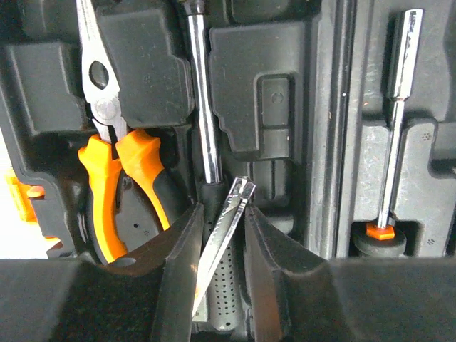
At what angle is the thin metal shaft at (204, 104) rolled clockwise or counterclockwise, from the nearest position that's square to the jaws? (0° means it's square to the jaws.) Counterclockwise by 5°
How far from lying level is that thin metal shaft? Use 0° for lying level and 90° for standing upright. 3°
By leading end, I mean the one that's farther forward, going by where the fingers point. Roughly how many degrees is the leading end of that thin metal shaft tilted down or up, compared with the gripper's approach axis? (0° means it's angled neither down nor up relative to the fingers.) Up by 66°
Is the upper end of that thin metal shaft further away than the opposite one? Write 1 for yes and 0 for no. 0
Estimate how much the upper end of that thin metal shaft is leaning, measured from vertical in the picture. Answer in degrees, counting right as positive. -7
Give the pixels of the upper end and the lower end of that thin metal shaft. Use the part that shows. (193, 14) and (213, 183)
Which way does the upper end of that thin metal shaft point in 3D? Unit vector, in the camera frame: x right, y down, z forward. x=-0.08, y=-0.90, z=-0.42
